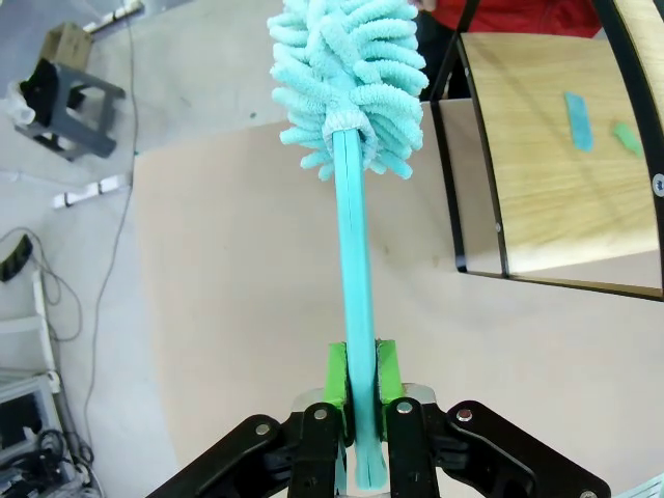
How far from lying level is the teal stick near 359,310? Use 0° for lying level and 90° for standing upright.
3 degrees.

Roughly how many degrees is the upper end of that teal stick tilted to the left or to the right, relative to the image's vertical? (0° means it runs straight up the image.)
4 degrees left.

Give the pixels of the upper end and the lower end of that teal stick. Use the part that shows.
345,130 and 370,489

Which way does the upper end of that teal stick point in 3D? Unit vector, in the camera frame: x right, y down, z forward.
(-0.07, -0.99, 0.08)

